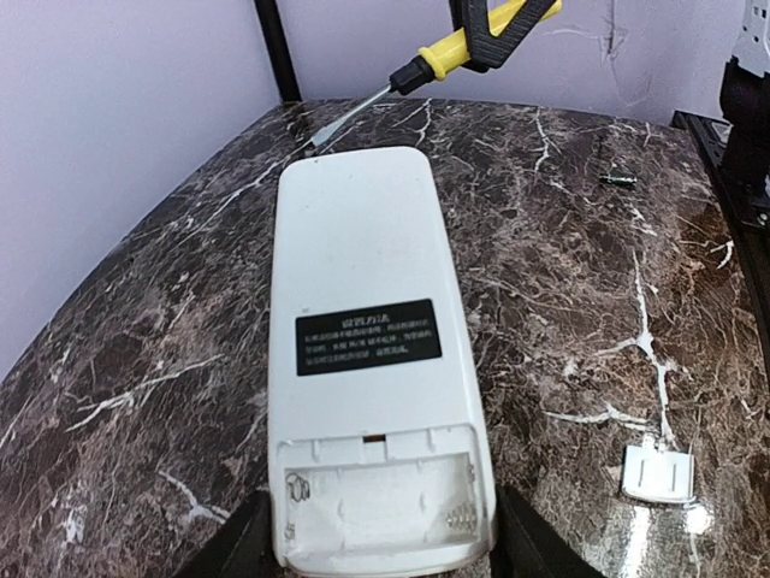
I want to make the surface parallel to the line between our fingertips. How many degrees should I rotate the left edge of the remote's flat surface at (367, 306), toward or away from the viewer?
turn it 5° toward the viewer
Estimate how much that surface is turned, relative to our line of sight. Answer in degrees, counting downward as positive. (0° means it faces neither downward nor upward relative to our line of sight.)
-28
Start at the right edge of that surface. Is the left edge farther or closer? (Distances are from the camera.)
farther
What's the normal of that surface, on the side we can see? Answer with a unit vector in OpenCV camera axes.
x=-0.09, y=-0.50, z=-0.86
